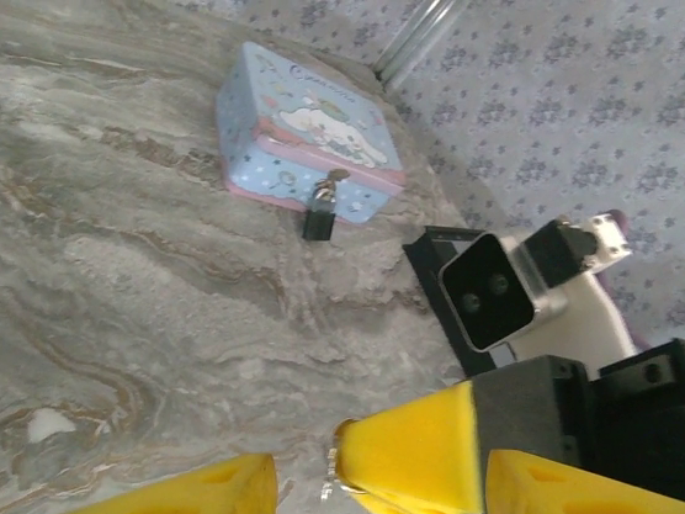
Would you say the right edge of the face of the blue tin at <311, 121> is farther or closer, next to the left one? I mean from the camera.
Farther
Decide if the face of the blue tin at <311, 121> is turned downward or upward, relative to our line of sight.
Upward
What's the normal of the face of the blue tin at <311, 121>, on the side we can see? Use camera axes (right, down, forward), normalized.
[0.59, -0.52, -0.62]
